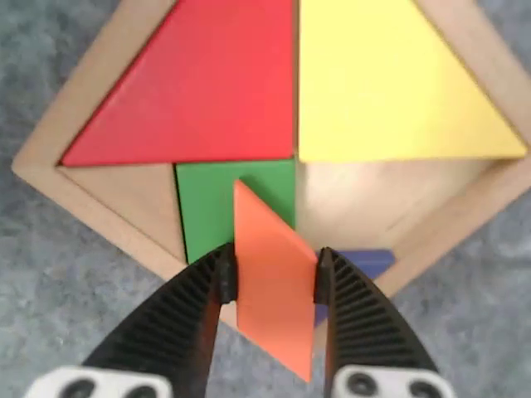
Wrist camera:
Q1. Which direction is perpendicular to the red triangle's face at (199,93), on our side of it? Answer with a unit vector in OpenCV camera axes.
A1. (0.02, 0.39, -0.92)

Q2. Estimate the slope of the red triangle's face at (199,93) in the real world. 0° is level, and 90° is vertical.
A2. 1 degree

